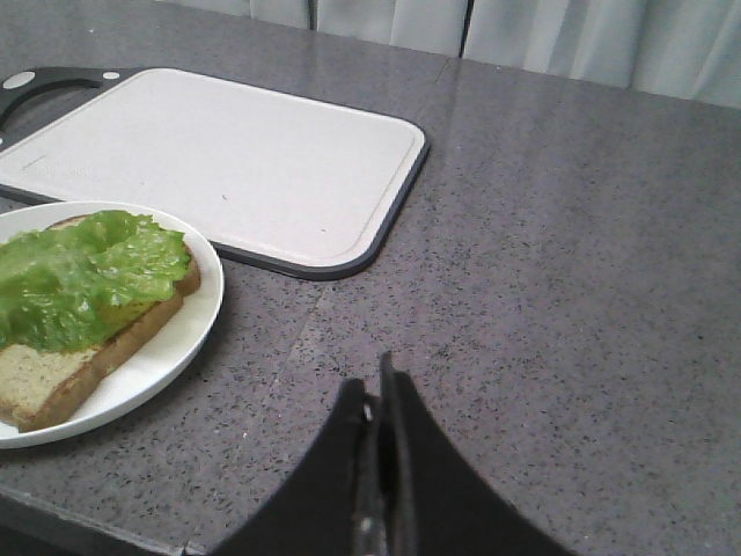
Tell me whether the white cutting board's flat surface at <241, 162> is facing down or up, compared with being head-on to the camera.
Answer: Up.
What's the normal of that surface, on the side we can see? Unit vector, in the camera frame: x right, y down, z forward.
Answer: (0.08, -0.75, -0.65)
